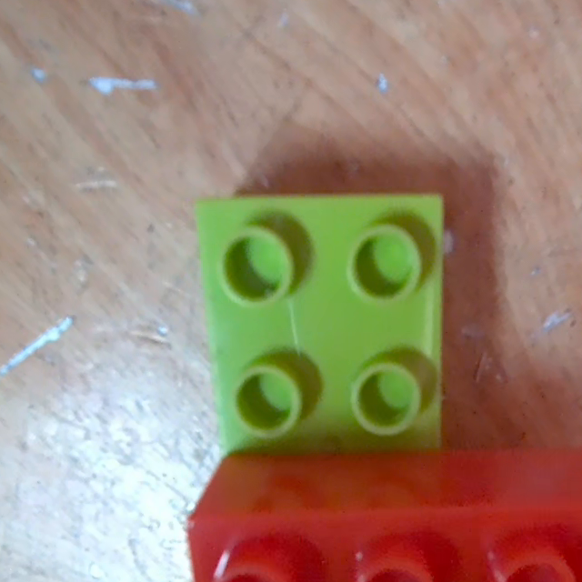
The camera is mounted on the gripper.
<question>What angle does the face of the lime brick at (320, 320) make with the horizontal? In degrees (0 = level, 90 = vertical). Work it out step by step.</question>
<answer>Normal (right, down, forward): x=-0.14, y=0.08, z=-0.99
Up: x=-0.13, y=0.11, z=-0.99
Result: 2 degrees.</answer>
